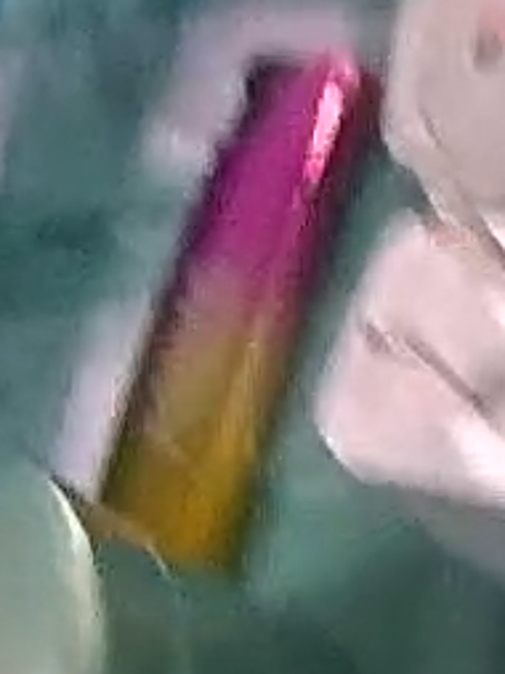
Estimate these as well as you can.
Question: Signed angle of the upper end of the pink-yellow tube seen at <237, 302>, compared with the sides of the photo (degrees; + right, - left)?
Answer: 18

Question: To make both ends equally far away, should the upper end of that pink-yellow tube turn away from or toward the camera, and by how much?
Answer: turn it 18° toward the camera

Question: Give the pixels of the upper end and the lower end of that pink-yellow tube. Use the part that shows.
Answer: <330, 45> and <162, 564>

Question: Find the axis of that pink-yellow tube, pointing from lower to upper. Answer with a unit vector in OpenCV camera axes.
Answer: [0.29, -0.91, 0.28]

